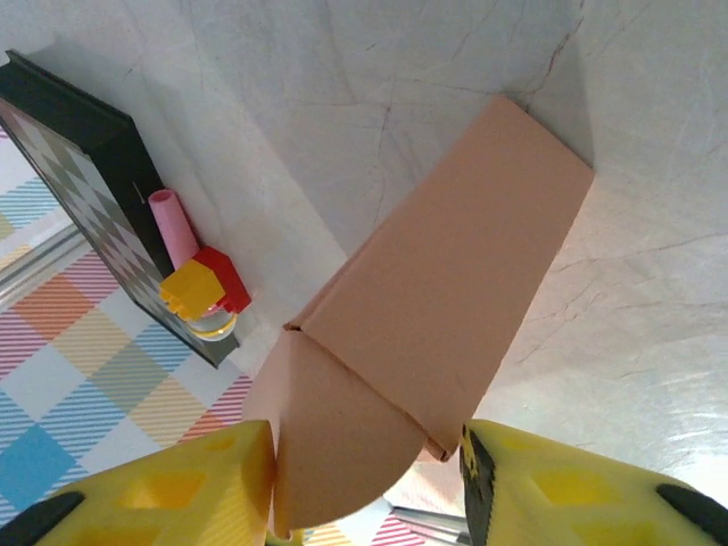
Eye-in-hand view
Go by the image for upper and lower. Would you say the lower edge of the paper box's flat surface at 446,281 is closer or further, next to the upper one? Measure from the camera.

closer

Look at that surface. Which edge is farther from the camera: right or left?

right

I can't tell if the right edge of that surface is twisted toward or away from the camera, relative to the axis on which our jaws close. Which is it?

away

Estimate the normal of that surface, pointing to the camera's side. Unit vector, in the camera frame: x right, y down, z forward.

[0.30, -0.37, -0.88]

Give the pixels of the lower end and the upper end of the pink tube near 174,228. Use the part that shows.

189,264 and 160,190

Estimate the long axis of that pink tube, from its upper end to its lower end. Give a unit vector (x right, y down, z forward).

[0.03, 0.73, 0.68]

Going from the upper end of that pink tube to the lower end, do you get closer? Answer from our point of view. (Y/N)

N

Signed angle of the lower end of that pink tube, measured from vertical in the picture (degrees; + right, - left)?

21

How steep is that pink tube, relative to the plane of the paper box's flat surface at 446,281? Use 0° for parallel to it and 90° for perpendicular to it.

60 degrees

